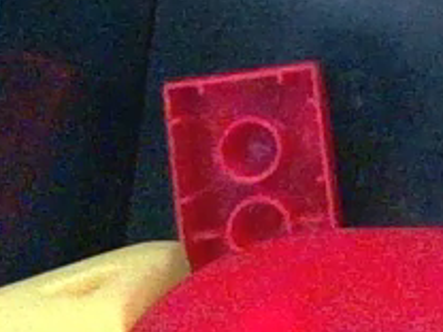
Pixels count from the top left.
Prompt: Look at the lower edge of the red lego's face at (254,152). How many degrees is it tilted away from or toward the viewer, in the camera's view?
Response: Away from the viewer by 3°

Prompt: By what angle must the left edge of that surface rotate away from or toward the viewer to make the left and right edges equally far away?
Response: Turn it toward the viewer by 13°

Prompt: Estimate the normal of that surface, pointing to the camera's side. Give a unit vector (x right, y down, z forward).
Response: x=-0.27, y=0.06, z=-0.96

